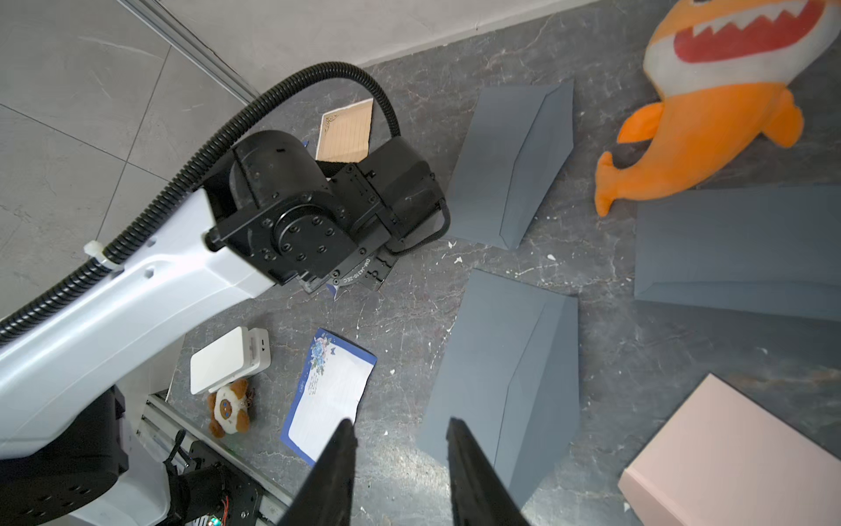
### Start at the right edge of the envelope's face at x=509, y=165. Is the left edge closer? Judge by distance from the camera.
no

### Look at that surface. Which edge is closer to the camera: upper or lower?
the lower edge

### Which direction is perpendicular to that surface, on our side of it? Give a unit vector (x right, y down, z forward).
(-0.40, -0.26, -0.88)

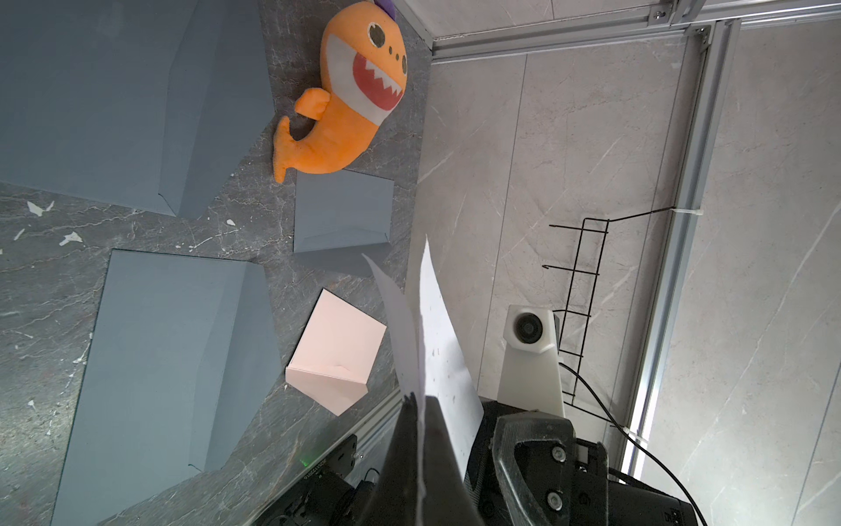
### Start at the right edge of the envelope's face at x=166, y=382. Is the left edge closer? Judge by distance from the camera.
yes

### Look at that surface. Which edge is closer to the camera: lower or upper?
the upper edge

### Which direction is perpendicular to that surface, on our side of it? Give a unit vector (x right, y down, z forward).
(0.87, 0.19, -0.45)

